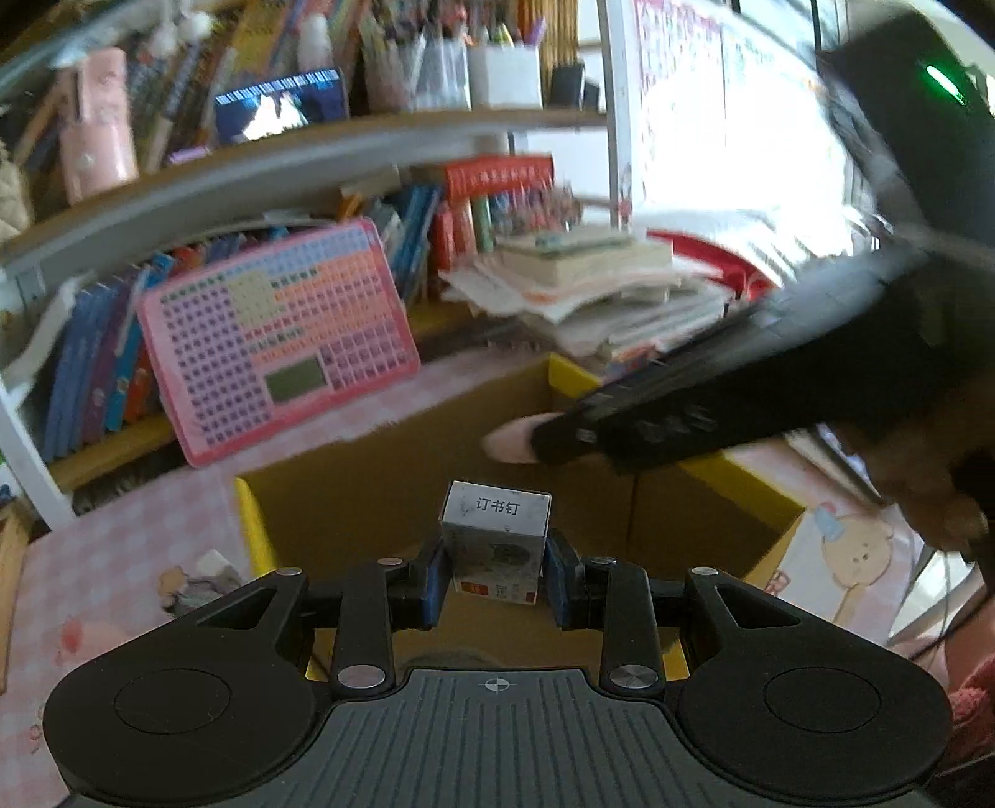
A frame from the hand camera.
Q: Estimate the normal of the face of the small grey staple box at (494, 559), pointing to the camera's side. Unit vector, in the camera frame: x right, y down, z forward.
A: [-0.17, 0.52, -0.83]
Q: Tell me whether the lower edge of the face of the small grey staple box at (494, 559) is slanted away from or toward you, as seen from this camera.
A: Away from me.
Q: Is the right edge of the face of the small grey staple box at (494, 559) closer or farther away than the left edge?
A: Closer.
